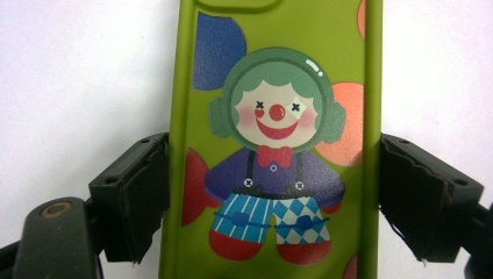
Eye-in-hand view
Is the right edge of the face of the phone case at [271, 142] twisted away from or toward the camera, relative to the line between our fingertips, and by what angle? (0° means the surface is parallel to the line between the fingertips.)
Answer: 1 deg toward the camera
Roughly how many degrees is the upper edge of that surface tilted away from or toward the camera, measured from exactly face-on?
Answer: 3 deg away from the camera
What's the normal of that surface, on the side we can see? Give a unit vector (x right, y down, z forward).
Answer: [-0.02, -0.07, -1.00]
